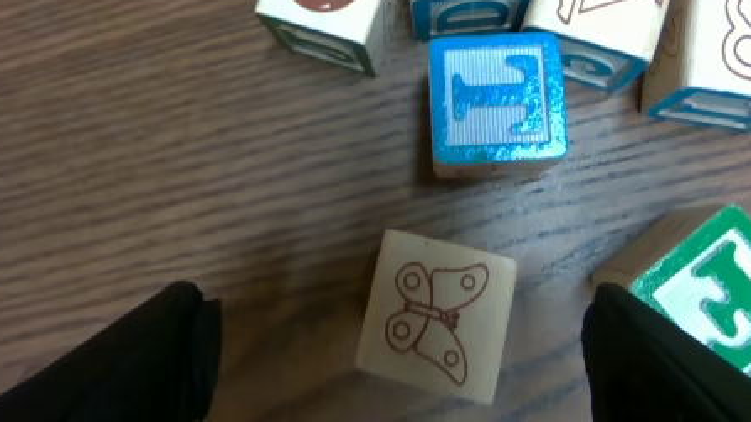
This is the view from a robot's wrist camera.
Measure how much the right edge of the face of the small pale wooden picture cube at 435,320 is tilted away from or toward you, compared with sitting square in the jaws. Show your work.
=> Normal (right, down, forward): (-0.14, -0.06, -0.99)
Line between the fingertips: (1.00, 0.01, -0.01)
Result: 7 degrees toward me
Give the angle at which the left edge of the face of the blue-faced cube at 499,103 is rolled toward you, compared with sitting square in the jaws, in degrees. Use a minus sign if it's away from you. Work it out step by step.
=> Normal (right, down, forward): (-0.12, -0.02, -0.99)
Line between the fingertips: (1.00, 0.01, -0.01)
Result: -6
